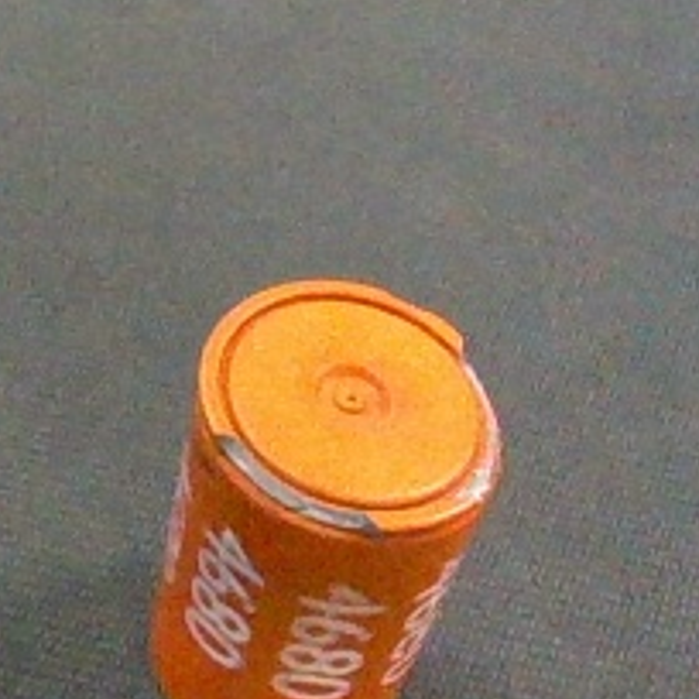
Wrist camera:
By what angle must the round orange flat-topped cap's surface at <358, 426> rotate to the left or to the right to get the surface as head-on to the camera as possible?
turn it 16° left
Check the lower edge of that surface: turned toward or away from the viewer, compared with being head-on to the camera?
toward
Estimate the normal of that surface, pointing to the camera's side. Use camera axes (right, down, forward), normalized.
[0.21, -0.62, -0.75]
